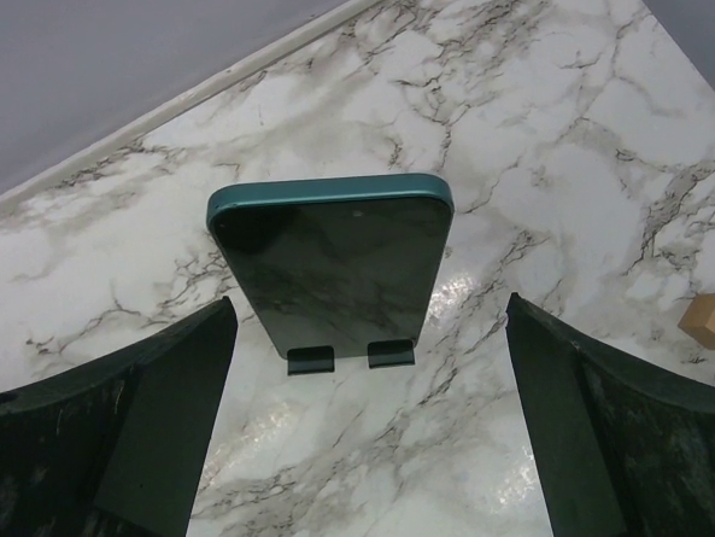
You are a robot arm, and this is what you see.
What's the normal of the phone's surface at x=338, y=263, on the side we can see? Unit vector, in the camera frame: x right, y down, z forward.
[0.08, 0.90, -0.43]
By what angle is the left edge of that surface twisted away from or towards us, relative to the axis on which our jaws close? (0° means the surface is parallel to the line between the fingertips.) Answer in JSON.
{"direction": "towards", "degrees": 6}
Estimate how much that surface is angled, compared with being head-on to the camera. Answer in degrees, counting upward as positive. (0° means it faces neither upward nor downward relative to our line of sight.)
-63
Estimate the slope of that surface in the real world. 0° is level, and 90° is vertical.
72°
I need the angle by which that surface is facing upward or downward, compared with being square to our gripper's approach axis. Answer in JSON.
{"direction": "down", "degrees": 12}
